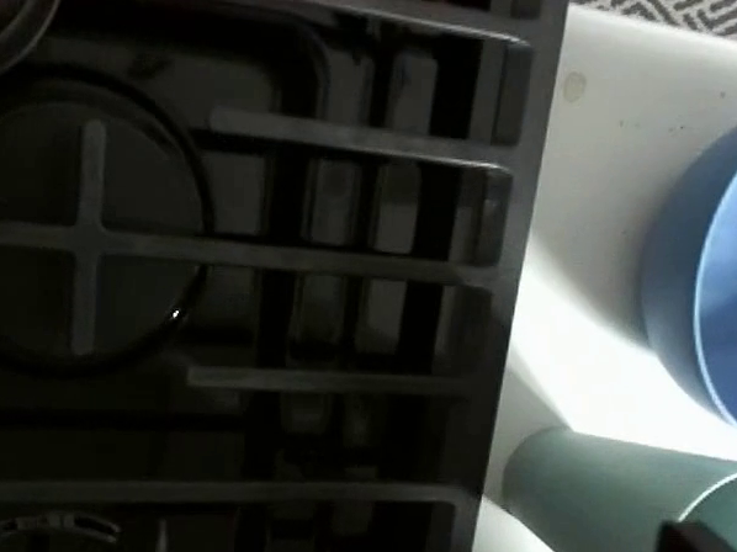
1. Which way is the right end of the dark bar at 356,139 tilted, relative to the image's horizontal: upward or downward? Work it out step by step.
Ends: right 508,161; left 208,118
Result: down
